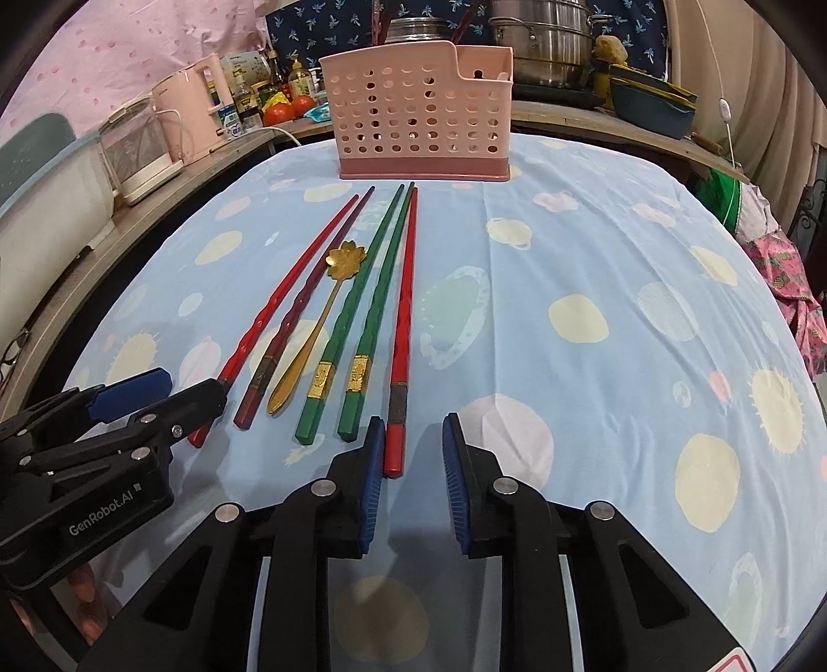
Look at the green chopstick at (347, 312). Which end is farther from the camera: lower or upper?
upper

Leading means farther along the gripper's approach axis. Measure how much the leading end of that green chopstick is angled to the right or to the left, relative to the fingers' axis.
10 degrees right

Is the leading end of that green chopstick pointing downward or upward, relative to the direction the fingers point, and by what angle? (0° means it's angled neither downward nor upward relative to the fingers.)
37 degrees up

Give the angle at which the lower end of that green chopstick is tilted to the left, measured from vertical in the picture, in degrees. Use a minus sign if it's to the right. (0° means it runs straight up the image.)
21

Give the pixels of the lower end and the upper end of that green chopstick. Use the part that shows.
(301, 444) and (403, 184)

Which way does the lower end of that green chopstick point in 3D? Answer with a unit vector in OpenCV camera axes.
x=-0.15, y=0.76, z=-0.64

